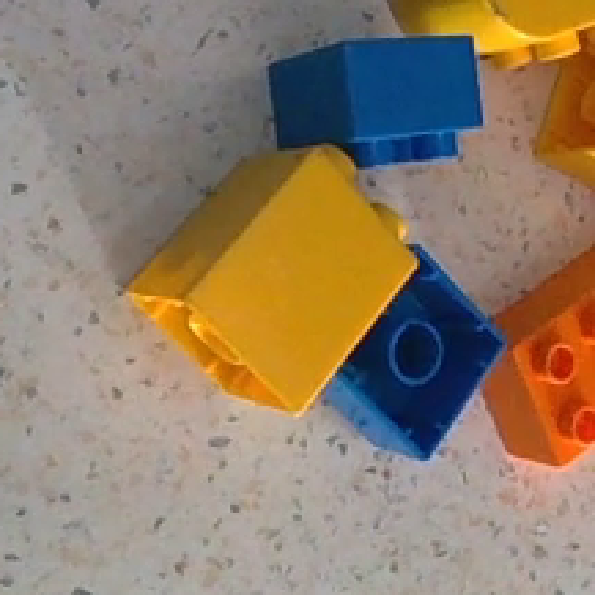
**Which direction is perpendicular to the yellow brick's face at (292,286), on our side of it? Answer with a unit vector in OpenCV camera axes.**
x=0.45, y=0.03, z=-0.89

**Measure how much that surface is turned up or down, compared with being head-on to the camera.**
2 deg down

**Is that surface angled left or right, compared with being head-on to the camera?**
Right

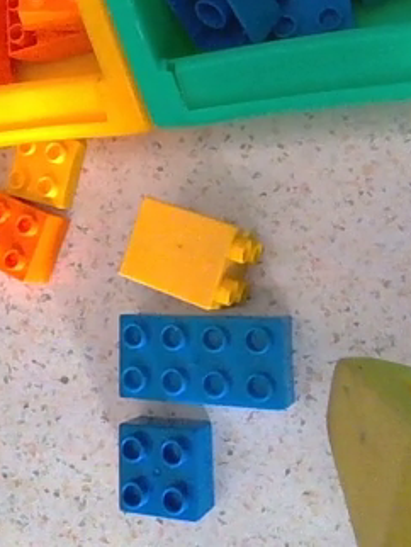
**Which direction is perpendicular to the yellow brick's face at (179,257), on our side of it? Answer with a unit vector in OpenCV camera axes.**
x=-0.30, y=-0.01, z=-0.95

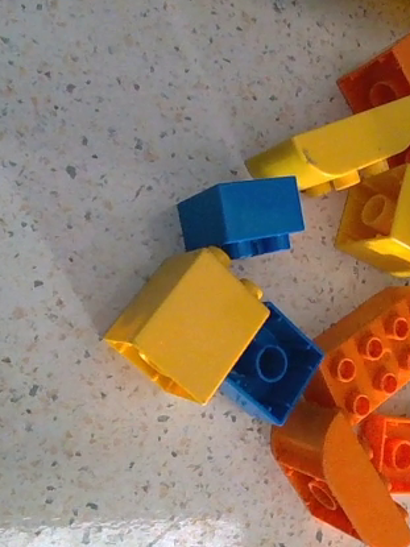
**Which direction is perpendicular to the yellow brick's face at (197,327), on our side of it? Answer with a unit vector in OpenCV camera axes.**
x=0.43, y=-0.09, z=-0.90

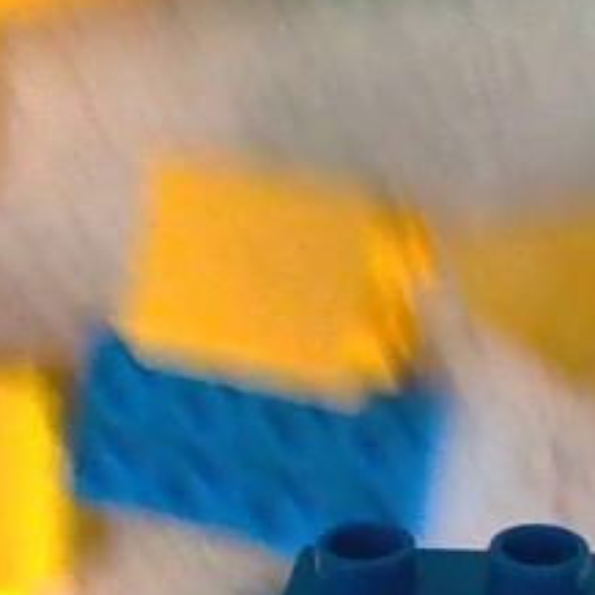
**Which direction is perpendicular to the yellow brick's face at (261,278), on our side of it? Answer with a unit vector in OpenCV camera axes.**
x=-0.29, y=0.06, z=-0.96

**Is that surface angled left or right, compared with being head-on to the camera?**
Left

